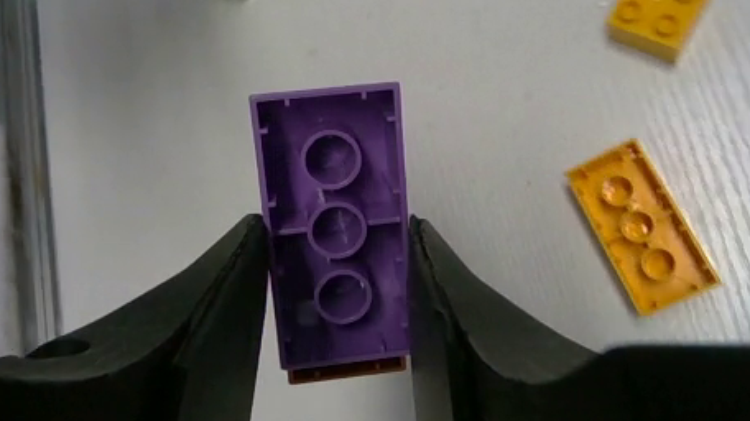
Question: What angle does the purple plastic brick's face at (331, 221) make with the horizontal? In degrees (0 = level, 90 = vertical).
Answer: 38°

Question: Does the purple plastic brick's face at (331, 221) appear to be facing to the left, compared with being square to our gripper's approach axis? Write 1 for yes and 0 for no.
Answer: 0

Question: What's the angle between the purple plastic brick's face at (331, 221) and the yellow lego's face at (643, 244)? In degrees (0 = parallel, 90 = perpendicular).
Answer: 39°

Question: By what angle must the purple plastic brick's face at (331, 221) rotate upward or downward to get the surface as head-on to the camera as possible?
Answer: Turn it upward by 12°

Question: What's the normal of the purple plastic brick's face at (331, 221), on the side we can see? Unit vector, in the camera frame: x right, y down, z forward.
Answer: (0.16, 0.19, -0.97)

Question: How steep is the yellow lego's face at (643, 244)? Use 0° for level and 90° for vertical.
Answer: 2°

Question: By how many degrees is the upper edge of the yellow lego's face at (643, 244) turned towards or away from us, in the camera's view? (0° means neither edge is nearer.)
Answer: Away from us by 4°

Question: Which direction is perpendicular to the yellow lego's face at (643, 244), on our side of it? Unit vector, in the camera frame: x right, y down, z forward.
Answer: (-0.43, -0.12, -0.89)

